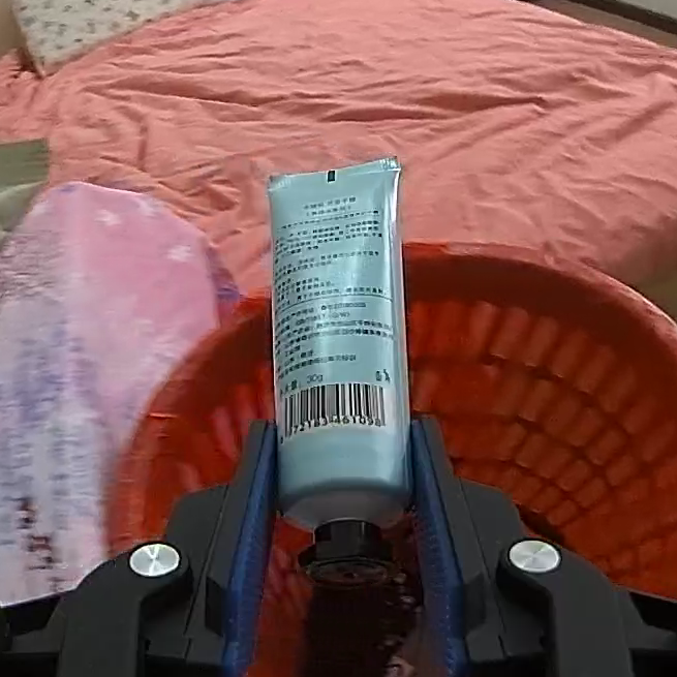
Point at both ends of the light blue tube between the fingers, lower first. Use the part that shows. (336,528) and (338,158)
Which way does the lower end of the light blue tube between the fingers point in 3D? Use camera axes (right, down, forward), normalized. x=0.00, y=0.82, z=-0.57
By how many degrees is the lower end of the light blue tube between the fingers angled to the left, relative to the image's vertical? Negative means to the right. 0
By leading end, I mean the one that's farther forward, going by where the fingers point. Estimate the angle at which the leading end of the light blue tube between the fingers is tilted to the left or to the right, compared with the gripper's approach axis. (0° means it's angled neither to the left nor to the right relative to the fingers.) 0°
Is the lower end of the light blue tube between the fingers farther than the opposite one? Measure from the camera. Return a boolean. false
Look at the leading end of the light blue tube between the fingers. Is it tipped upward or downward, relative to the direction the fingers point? up
